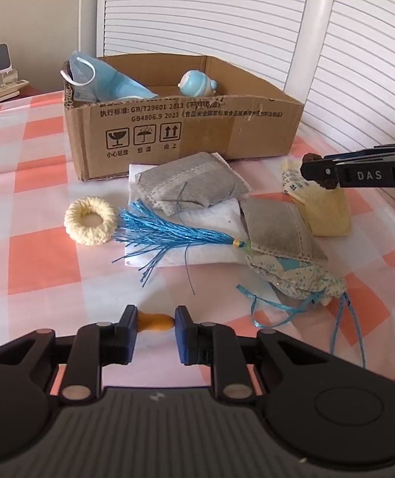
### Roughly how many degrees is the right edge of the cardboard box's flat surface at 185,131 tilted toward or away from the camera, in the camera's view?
away from the camera by 26 degrees

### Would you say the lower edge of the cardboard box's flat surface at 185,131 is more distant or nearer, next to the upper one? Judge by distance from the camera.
more distant

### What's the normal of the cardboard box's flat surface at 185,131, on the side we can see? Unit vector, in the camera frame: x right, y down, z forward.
(0.40, 0.73, -0.55)

